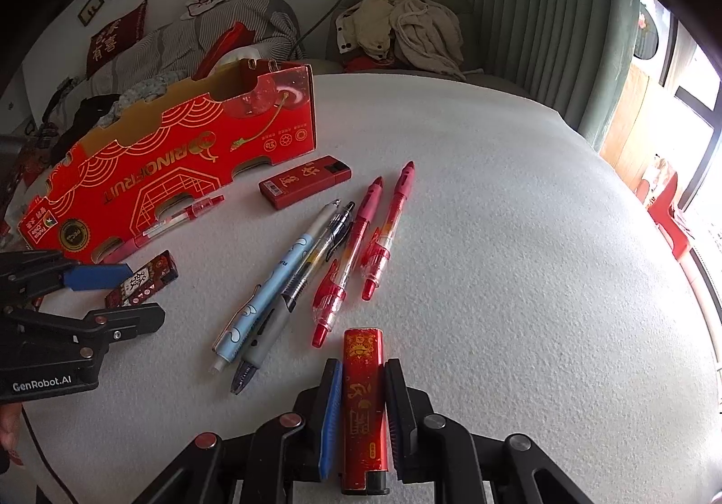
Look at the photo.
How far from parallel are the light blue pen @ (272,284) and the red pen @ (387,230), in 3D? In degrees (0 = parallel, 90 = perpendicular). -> 8°.
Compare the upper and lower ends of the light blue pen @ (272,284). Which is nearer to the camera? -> The lower end.
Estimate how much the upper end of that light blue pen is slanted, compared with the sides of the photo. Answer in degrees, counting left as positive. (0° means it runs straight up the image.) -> -37
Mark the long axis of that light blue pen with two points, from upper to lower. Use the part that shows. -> (341,201) and (210,371)
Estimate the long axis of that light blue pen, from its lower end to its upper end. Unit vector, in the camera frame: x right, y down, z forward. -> (0.44, -0.67, 0.60)
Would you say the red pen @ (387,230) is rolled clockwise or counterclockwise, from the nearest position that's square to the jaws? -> Clockwise.
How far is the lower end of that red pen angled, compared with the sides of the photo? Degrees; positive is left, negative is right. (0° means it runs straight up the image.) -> 21
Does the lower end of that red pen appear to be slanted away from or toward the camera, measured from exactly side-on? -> Toward the camera.
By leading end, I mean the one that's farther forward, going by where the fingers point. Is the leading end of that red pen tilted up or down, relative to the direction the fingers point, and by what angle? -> 44° up.
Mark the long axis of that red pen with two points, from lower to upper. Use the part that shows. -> (361,299) and (413,161)
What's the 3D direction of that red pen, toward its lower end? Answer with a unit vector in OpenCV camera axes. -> (-0.31, 0.72, -0.62)
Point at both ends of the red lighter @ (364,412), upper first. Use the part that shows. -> (362,328) and (366,495)
